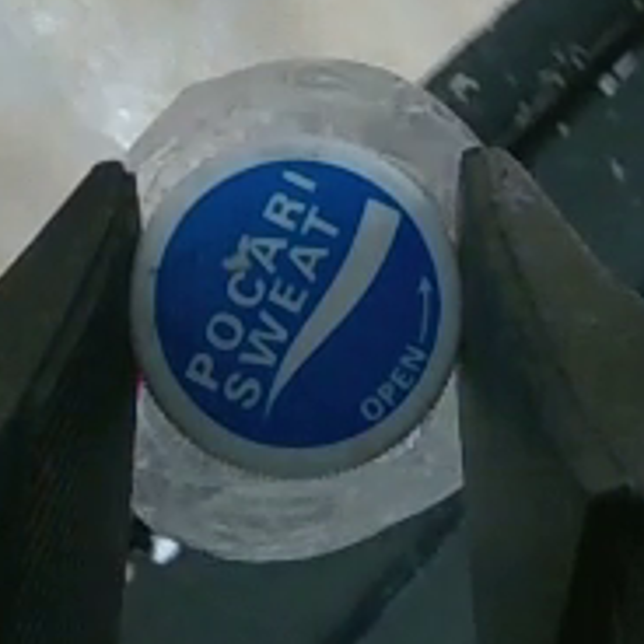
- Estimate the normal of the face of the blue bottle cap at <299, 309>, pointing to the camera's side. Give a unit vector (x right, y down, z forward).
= (0.03, 0.04, -1.00)
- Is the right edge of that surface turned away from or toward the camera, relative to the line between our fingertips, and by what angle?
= 1° away from the camera
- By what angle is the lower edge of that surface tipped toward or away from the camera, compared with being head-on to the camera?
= 2° away from the camera
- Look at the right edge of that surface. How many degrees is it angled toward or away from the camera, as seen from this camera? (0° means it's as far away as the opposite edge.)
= 1° away from the camera
